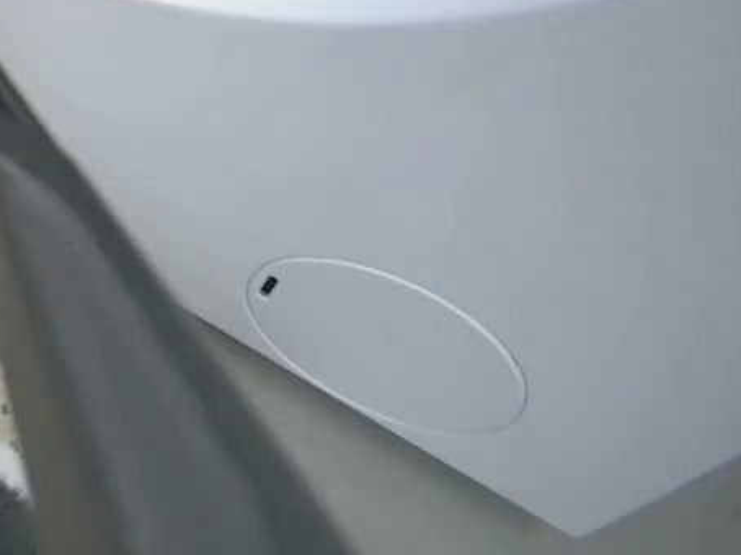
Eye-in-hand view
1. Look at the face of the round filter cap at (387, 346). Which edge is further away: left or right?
the left edge
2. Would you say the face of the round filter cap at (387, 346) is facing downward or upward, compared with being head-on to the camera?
downward
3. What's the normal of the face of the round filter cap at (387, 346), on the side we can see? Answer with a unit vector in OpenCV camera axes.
x=-0.29, y=0.73, z=-0.62
